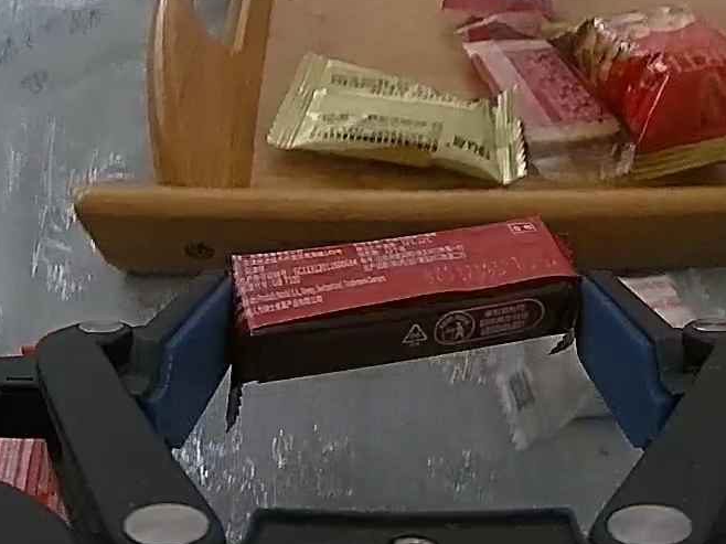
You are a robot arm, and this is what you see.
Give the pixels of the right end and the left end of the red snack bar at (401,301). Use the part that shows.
(574,265) and (227,332)
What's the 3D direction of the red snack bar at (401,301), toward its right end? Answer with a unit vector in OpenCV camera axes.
x=0.95, y=-0.17, z=0.26
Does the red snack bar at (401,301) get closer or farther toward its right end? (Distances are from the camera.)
Farther
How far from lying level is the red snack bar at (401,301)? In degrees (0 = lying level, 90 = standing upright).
2°
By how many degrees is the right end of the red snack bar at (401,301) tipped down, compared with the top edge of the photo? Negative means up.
-11
